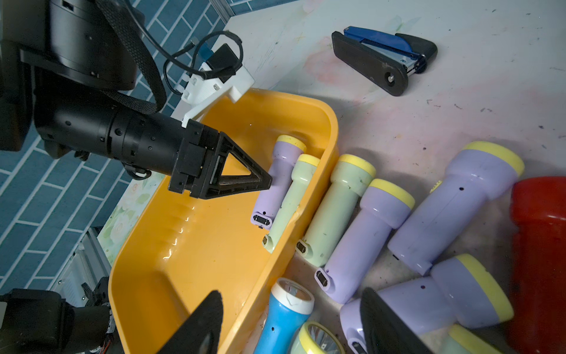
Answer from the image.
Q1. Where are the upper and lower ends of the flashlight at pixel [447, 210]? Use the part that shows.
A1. [506, 148] and [400, 261]

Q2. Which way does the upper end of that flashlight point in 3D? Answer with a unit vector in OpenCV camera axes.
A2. (0.65, -0.75, -0.10)

